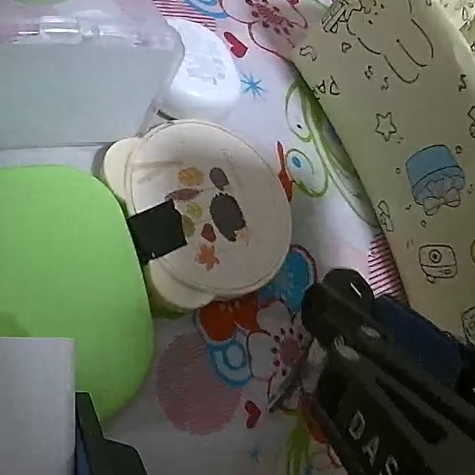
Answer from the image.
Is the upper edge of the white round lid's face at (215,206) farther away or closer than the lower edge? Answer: Farther away.
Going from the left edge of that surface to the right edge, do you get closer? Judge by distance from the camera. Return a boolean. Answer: False
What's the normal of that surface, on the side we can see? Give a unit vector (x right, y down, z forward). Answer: [0.50, -0.32, -0.80]
